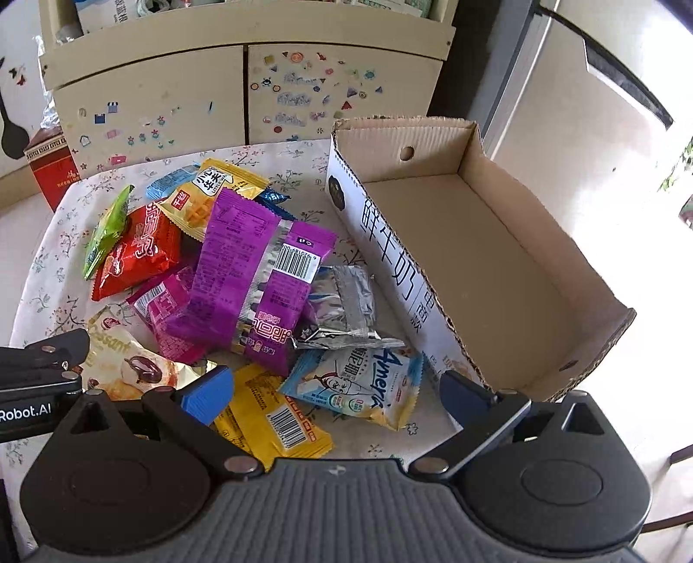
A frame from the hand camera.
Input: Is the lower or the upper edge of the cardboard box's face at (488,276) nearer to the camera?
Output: The lower edge.
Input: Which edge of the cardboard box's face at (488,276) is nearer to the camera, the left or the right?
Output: The left edge.
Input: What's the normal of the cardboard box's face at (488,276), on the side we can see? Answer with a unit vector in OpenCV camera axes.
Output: [0.10, -0.58, -0.81]
